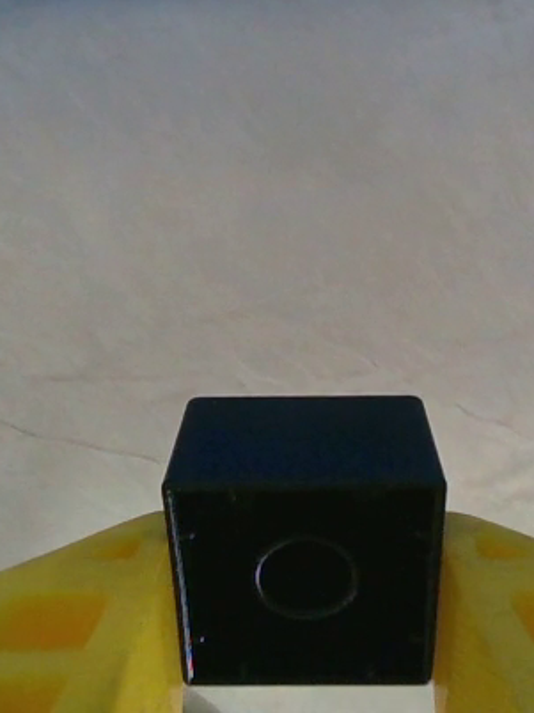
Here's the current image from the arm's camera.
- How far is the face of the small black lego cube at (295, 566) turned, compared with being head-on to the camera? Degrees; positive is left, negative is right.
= 2
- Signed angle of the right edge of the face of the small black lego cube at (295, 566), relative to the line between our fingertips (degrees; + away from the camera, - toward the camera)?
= -1
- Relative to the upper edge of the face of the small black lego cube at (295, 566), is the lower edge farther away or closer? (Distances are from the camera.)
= Farther away.
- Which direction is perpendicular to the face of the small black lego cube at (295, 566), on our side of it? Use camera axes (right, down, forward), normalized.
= (-0.07, 0.43, -0.90)
